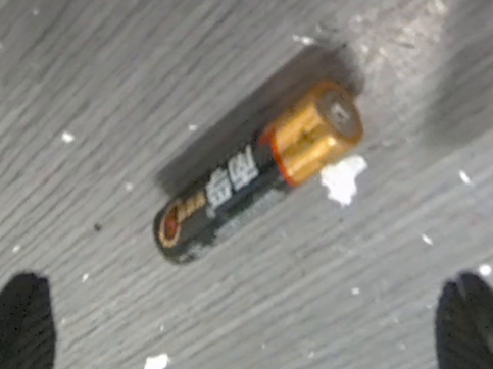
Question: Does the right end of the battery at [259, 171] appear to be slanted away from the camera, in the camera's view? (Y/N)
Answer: N

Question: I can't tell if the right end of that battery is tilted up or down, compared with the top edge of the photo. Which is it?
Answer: up

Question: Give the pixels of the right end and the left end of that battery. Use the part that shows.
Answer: [353, 98] and [159, 249]

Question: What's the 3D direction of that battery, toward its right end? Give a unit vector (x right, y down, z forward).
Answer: [0.65, -0.45, -0.61]

